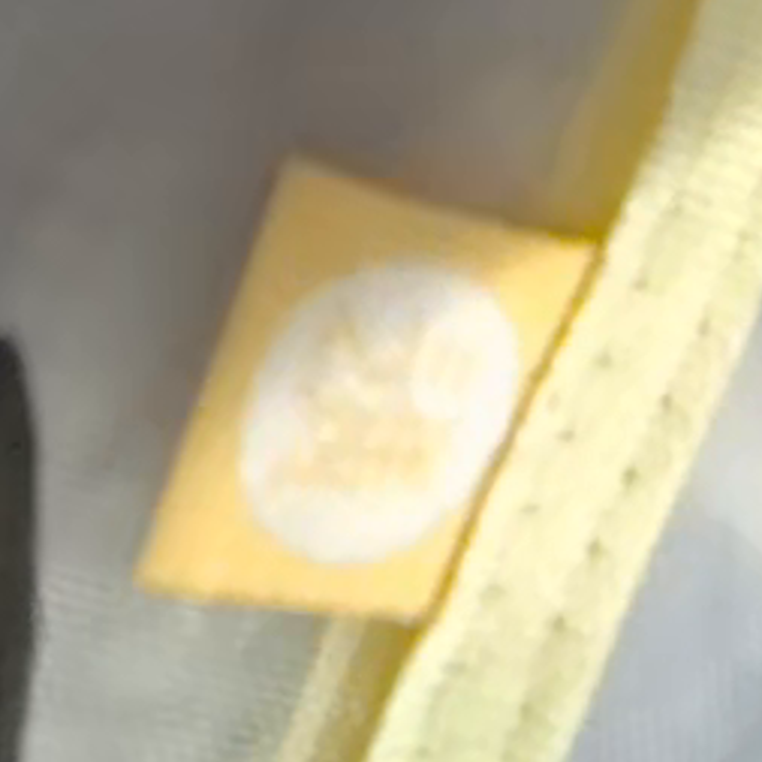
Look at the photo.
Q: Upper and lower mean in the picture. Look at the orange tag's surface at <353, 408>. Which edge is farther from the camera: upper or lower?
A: lower
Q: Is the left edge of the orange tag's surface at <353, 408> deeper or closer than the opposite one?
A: closer
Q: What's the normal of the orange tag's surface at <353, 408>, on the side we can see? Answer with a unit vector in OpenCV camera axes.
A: x=0.39, y=0.57, z=-0.72
